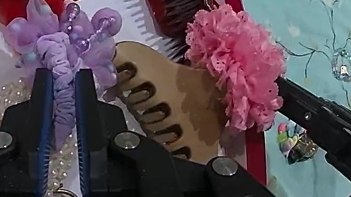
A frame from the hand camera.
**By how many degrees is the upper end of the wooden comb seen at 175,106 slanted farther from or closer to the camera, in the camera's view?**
20 degrees closer

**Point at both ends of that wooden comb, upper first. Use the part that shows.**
115,45 and 234,166

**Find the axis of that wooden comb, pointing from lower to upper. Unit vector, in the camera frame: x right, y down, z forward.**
(-0.67, -0.68, -0.30)

